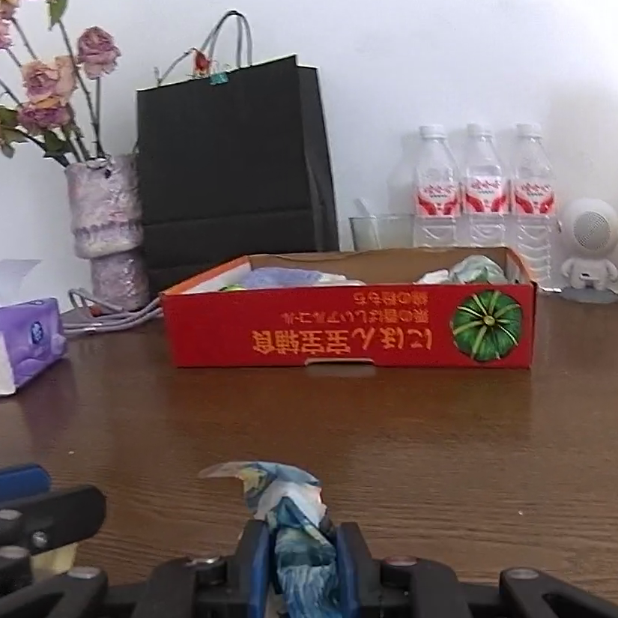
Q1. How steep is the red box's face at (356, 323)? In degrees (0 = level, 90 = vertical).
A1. 87 degrees

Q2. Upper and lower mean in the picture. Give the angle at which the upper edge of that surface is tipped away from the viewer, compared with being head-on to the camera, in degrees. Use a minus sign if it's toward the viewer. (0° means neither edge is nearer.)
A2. -19

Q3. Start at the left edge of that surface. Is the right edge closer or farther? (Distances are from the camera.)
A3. closer

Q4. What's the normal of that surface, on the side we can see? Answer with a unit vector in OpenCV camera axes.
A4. [-0.25, 0.29, -0.92]

